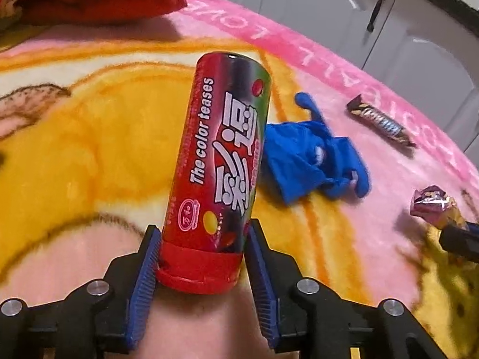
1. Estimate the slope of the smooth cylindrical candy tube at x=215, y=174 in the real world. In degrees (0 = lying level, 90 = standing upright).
35°
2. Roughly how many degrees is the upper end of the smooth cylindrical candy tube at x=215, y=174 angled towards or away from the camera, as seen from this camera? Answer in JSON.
{"direction": "away", "degrees": 7}
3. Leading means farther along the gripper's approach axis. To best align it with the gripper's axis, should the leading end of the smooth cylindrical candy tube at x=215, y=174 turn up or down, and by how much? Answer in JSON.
{"turn": "down", "degrees": 68}
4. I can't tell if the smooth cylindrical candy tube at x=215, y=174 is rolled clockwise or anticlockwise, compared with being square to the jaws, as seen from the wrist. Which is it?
clockwise
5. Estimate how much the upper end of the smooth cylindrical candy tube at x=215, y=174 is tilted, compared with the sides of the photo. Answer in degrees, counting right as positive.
9
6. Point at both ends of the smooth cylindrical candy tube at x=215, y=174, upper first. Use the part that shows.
x=233, y=52 and x=194, y=294
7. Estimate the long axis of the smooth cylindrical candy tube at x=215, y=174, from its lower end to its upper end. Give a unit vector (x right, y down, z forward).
x=0.15, y=-0.98, z=0.09
